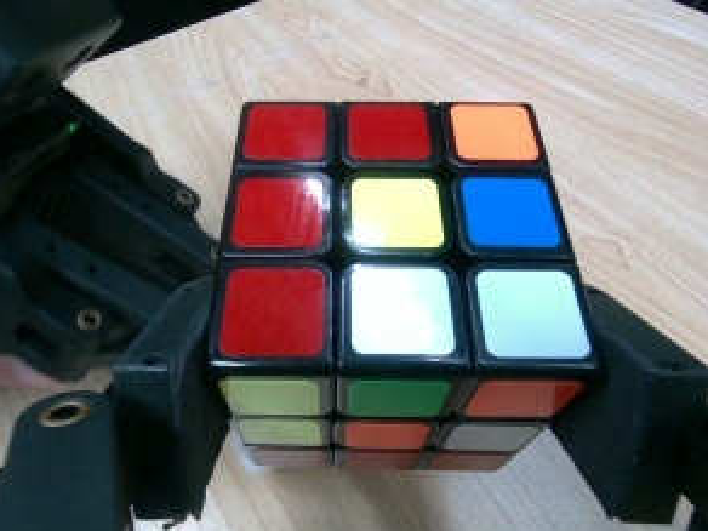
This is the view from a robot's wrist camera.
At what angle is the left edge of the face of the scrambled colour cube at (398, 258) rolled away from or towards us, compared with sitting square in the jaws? 0 deg
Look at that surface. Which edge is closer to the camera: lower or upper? The lower edge
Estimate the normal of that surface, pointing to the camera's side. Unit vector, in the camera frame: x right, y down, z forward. x=0.04, y=-0.50, z=-0.86
